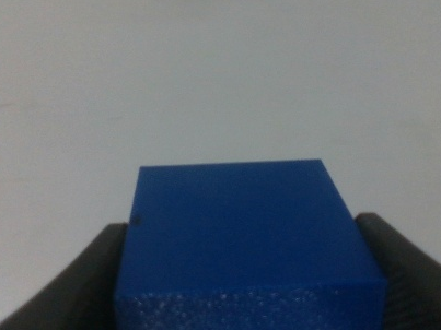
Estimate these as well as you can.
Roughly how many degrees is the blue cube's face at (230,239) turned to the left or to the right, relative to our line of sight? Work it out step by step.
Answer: Normal (right, down, forward): [0.06, -0.90, -0.42]
Result: right by 7 degrees
